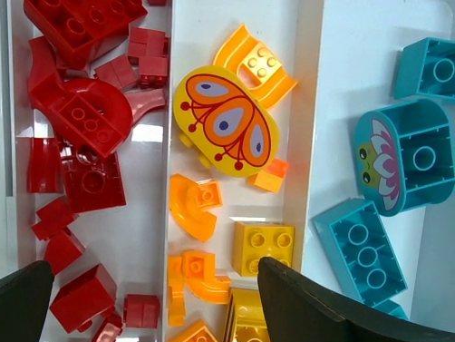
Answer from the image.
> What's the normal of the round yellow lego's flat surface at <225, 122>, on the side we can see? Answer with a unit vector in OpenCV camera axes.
x=0.07, y=0.18, z=-0.98
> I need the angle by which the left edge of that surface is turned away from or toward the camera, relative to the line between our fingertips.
5° away
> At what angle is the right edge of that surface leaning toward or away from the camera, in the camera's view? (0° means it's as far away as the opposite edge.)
4° away
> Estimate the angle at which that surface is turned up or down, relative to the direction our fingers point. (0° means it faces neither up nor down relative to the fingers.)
32° up
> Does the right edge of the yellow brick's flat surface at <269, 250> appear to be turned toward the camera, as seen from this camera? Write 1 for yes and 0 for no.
0
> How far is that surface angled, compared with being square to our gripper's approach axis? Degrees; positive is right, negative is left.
7
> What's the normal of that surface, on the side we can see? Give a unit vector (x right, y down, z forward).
x=0.24, y=-0.02, z=-0.97
